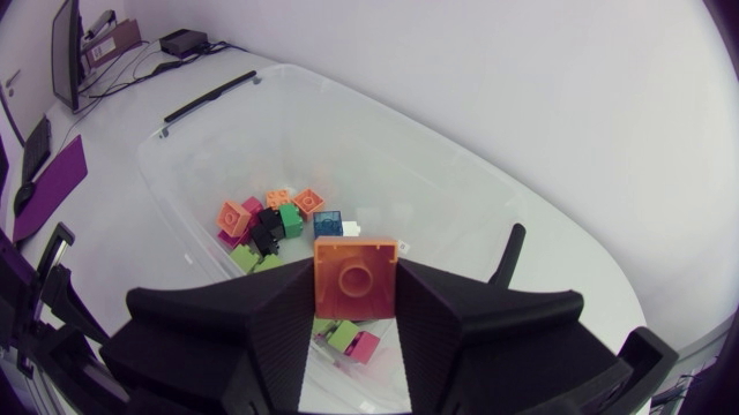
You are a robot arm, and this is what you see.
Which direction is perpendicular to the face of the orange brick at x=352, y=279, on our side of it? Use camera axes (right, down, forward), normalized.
(0.08, -0.01, -1.00)
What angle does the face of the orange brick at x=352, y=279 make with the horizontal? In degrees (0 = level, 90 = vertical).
34°
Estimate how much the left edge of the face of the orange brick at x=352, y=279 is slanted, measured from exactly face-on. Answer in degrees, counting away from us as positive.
-1
